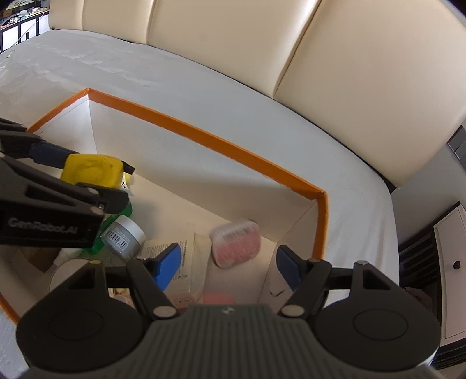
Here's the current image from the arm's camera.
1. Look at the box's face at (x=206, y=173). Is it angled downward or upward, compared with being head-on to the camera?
down
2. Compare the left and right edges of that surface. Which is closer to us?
right
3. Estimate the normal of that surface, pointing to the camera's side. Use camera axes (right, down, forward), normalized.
[-0.33, 0.68, -0.66]
